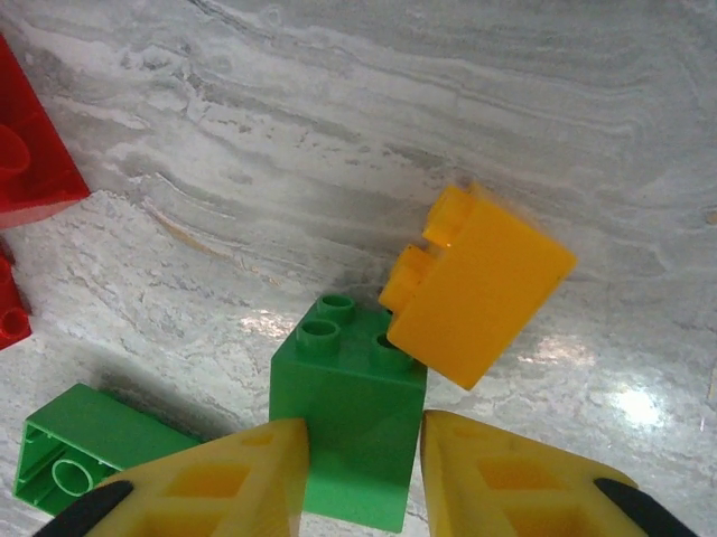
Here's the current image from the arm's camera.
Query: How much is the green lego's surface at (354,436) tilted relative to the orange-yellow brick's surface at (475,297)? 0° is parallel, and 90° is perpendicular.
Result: 6 degrees
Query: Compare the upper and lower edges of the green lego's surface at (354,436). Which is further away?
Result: the lower edge
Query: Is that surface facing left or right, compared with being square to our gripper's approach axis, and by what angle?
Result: 9 degrees left
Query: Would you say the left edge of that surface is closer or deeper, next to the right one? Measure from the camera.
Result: deeper
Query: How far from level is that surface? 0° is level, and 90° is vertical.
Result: 2 degrees
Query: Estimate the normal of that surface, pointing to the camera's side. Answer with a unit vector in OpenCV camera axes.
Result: (-0.16, 0.31, -0.94)
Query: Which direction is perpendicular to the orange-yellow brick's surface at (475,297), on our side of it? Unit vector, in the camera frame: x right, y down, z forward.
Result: (-0.24, 0.24, -0.94)
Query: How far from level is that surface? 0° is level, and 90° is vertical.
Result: 4 degrees
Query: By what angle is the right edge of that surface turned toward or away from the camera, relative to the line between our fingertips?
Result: 14 degrees toward the camera
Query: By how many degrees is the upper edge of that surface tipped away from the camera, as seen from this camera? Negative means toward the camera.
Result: -18
